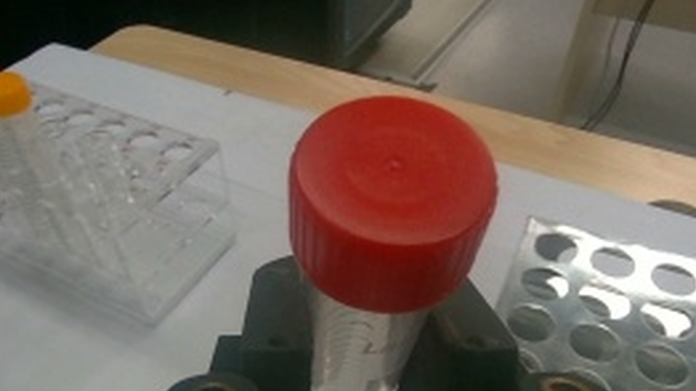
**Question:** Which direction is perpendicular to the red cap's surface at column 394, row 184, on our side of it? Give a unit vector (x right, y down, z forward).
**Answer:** [0.03, -0.63, -0.78]

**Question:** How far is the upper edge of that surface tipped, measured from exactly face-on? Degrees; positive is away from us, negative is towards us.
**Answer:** 40

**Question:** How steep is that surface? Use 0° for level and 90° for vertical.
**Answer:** 12 deg

